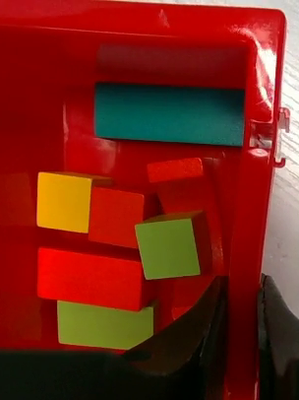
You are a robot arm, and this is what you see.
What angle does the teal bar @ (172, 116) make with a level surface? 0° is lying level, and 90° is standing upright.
6°.
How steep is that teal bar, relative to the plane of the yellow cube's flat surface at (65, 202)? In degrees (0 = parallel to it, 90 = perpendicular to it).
2°.
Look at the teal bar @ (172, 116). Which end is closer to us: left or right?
Right.
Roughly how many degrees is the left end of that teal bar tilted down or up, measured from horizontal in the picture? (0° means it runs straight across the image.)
Up by 4°.
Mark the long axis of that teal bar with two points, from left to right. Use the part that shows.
(94, 110) and (244, 121)
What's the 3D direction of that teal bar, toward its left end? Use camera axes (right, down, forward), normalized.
(-0.95, -0.07, 0.32)
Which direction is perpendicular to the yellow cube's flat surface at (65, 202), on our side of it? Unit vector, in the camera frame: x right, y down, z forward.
(-0.28, 0.09, -0.96)
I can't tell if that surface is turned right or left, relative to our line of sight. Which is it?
Left.
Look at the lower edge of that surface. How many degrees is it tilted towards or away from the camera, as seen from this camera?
Away by 7°.
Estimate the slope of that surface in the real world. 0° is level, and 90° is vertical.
4°.
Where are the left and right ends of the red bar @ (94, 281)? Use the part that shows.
(33, 272) and (150, 289)
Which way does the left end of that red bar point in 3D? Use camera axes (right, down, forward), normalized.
(-0.94, -0.11, 0.33)
